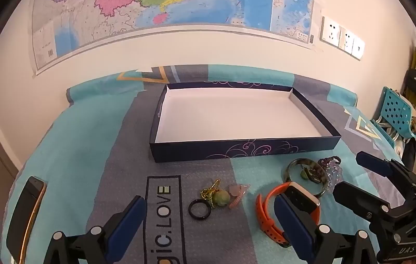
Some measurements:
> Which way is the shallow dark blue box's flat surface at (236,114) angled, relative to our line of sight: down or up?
up
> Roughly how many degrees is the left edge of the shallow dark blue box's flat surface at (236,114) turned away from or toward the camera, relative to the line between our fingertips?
2° toward the camera
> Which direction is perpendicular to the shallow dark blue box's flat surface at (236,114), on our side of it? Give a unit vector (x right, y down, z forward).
x=0.04, y=-0.76, z=-0.64
